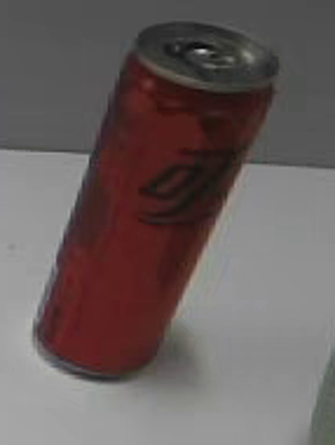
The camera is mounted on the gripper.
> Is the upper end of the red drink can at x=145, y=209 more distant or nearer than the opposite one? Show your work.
Ends: upper x=208, y=25; lower x=87, y=376
Axis, lower to upper (right, down, forward): [0.24, -0.81, -0.53]
Result: Nearer.
